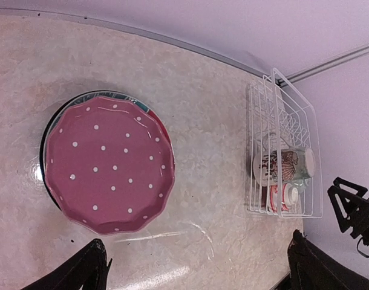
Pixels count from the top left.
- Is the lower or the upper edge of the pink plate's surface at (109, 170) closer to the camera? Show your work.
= Normal (right, down, forward): (0.62, -0.23, -0.75)
Result: lower
